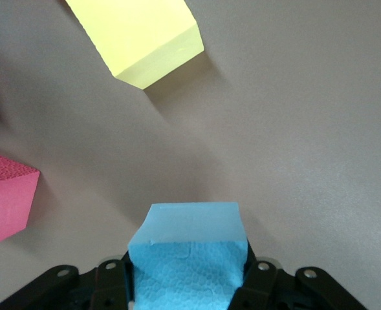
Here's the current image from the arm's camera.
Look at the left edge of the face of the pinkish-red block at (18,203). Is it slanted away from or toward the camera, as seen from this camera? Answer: toward
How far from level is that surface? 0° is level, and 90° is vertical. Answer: 90 degrees
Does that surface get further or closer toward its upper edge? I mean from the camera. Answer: closer
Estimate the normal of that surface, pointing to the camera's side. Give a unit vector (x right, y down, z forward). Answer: [0.93, 0.35, -0.08]
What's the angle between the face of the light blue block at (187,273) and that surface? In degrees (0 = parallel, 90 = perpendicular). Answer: 88 degrees
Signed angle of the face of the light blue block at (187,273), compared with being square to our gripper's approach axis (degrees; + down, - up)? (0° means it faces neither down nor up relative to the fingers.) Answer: 0
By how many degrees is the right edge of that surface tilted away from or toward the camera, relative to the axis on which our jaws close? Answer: 0 degrees
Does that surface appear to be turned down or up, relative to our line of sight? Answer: down
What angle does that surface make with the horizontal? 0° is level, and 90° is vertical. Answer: 5 degrees
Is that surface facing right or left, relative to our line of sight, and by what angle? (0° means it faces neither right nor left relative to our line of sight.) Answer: 5 degrees left
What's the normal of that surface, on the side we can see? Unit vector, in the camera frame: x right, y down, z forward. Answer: [-0.07, 0.07, -1.00]
